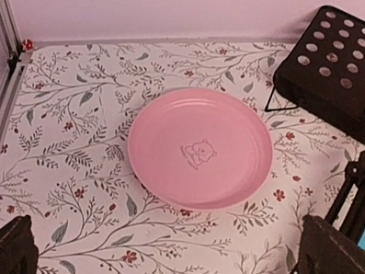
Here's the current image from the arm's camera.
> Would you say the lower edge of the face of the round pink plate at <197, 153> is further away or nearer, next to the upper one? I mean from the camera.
Nearer
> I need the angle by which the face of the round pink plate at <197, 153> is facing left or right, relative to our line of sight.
7° right
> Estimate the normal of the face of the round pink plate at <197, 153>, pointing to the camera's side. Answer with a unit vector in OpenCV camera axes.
[0.07, -0.54, -0.84]
